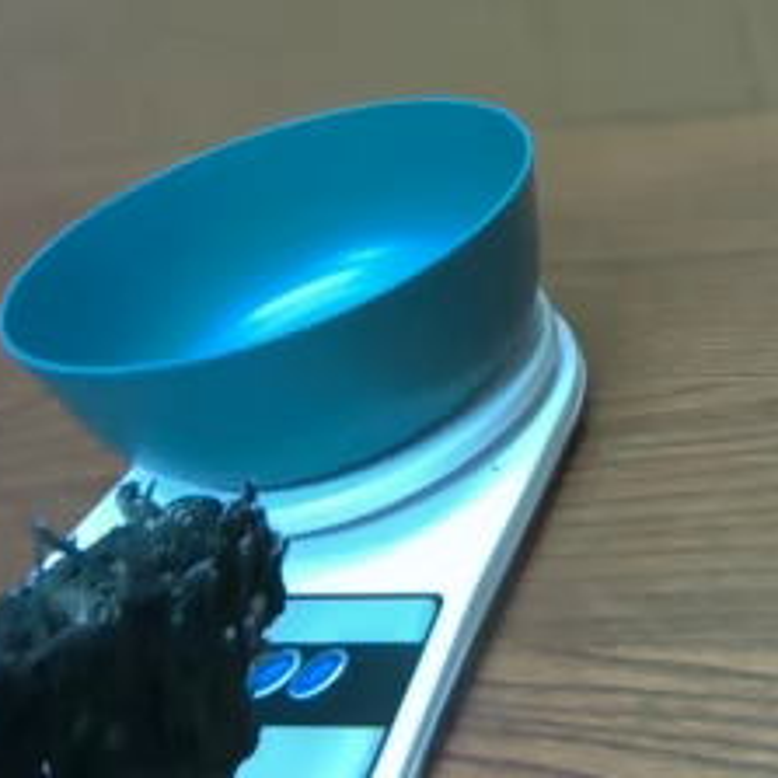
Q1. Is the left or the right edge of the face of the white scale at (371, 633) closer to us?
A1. The right edge.

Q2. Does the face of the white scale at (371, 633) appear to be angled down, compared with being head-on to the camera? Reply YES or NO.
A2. NO

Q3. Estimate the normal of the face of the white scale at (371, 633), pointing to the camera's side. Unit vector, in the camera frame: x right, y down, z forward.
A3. x=-0.36, y=-0.72, z=-0.60

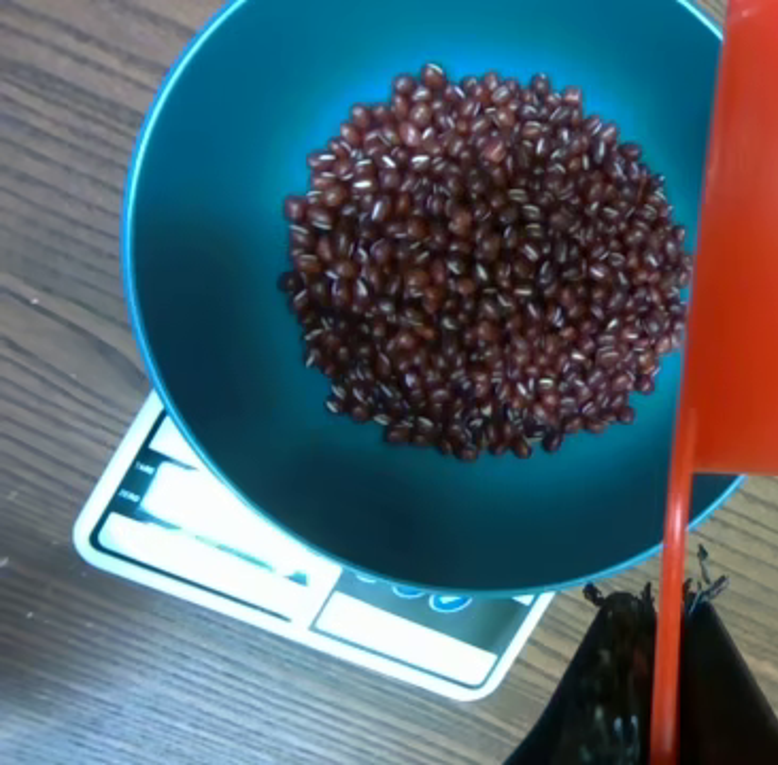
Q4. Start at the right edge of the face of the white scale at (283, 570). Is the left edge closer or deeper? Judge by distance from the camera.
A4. Deeper.

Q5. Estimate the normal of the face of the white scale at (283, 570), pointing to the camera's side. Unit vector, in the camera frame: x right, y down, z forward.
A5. x=-0.11, y=0.14, z=-0.98

